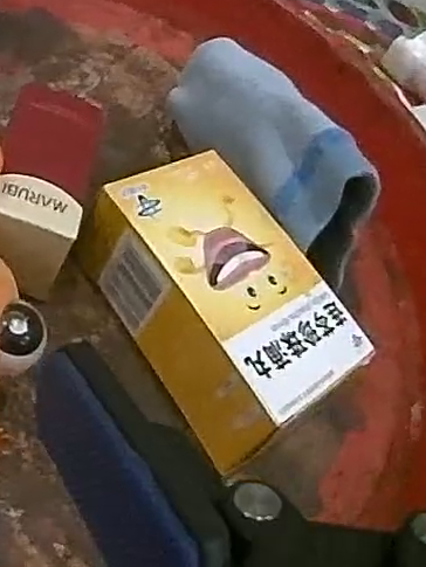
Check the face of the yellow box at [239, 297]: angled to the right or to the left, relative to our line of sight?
Right.
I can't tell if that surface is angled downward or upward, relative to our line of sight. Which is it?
Up.
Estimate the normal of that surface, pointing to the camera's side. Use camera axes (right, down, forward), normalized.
[0.44, -0.60, -0.67]
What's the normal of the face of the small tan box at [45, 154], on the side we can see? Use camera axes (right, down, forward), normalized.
[0.45, -0.60, -0.66]
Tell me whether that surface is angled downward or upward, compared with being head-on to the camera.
Up.
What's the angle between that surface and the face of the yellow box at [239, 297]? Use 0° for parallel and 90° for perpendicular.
1 degree.
